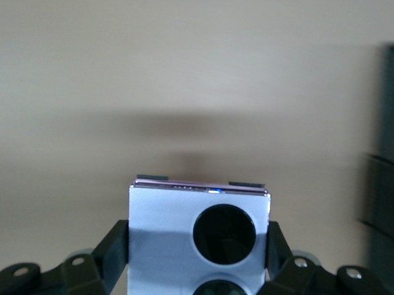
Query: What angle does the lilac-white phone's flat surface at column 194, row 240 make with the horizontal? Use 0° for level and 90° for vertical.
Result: 6°
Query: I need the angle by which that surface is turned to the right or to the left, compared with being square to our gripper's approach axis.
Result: left by 4°
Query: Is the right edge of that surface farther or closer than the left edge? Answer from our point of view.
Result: closer
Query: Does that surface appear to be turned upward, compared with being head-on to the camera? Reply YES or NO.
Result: NO
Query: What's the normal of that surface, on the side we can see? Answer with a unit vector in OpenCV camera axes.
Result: [-0.13, 0.12, -0.98]
